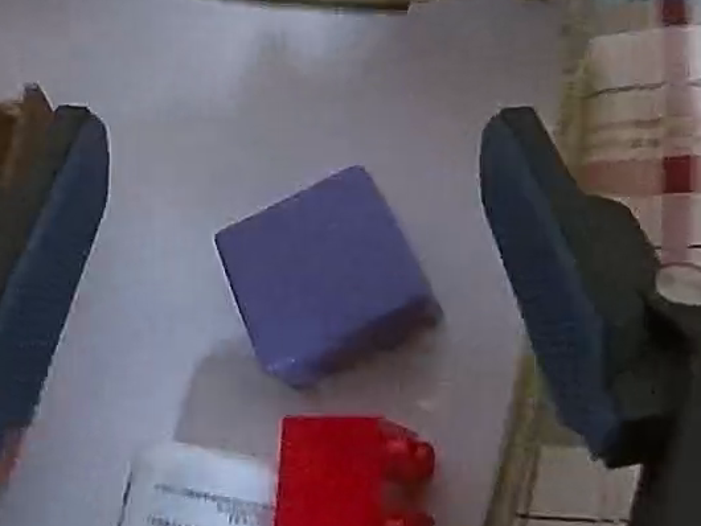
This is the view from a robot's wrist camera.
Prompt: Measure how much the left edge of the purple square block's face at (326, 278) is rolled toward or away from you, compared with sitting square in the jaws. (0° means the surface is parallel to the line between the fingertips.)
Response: 19 degrees away from me

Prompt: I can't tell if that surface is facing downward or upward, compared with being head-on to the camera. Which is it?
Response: upward

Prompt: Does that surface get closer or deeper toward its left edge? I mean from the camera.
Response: deeper

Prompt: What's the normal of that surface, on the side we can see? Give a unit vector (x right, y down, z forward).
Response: x=-0.27, y=-0.31, z=-0.91

